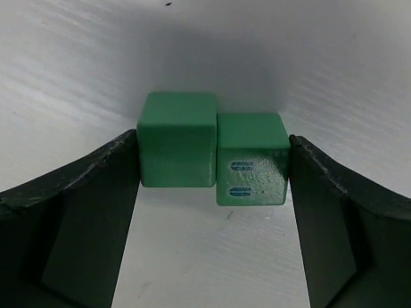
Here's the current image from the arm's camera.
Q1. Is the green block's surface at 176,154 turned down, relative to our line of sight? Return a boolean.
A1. true

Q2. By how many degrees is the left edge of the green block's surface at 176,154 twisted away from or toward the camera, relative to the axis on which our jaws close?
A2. 3° toward

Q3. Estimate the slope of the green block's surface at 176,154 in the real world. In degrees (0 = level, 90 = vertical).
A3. 3°

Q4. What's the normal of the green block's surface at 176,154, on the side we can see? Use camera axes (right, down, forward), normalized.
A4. [-0.01, 0.49, -0.87]

